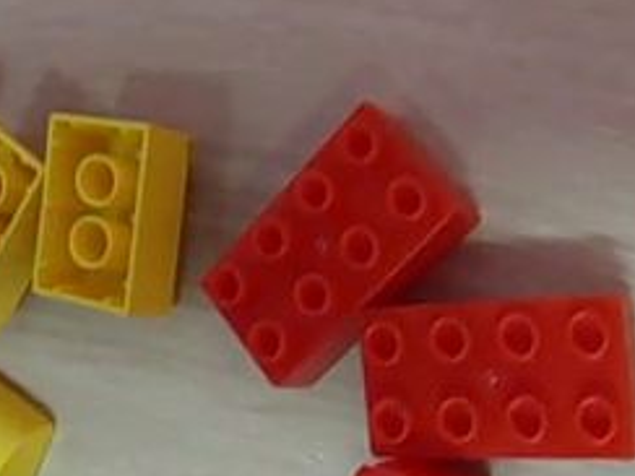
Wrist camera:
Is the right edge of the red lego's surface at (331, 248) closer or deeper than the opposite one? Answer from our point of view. Closer
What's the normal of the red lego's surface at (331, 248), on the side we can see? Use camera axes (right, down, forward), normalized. (-0.43, -0.09, -0.90)
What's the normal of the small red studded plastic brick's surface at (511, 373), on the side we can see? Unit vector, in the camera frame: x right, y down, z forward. (-0.43, -0.12, -0.89)
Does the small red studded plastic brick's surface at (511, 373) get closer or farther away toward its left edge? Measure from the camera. Farther away
